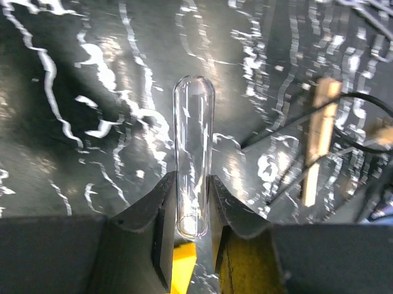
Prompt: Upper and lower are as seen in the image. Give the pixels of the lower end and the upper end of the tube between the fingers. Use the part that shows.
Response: (191, 238) and (195, 75)

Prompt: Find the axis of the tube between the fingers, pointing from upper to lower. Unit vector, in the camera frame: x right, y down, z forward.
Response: (-0.03, 0.88, 0.47)

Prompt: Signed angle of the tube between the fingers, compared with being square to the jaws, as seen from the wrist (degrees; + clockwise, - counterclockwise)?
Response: 1

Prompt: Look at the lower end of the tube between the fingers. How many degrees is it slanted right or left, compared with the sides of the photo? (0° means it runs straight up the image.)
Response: 1 degree left.

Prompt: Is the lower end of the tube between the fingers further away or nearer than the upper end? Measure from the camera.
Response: Further away.

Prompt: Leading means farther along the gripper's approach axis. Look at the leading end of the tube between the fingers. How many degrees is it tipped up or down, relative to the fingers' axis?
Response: 69 degrees up.

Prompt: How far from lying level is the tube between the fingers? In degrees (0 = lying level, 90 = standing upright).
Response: 2 degrees.

